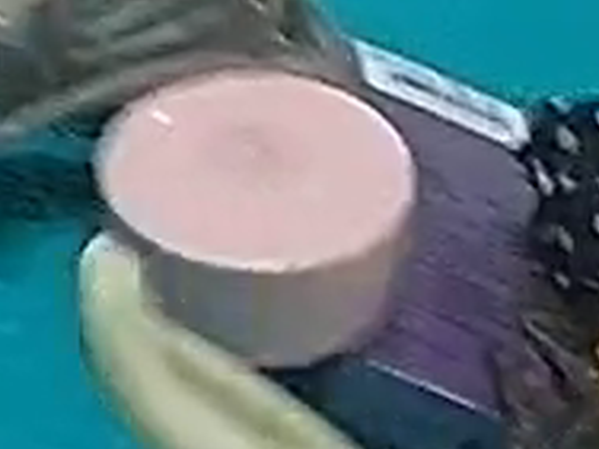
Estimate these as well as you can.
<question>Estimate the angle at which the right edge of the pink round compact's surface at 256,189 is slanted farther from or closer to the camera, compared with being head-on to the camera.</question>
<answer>4 deg farther</answer>
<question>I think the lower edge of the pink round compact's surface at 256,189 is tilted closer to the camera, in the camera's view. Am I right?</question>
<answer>yes</answer>
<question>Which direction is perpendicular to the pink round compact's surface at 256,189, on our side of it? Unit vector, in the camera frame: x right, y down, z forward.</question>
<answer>[0.06, -0.78, -0.62]</answer>
